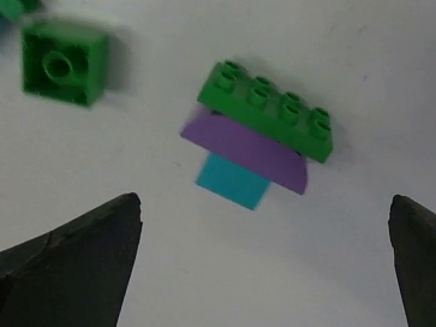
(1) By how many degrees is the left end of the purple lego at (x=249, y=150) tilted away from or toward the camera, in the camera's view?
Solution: toward by 8 deg
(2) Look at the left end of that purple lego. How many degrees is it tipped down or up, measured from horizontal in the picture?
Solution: up by 27 deg
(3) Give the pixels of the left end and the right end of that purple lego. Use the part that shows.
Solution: (x=188, y=119) and (x=310, y=180)
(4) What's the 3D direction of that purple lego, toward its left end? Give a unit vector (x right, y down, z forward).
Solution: x=-0.89, y=-0.44, z=-0.09
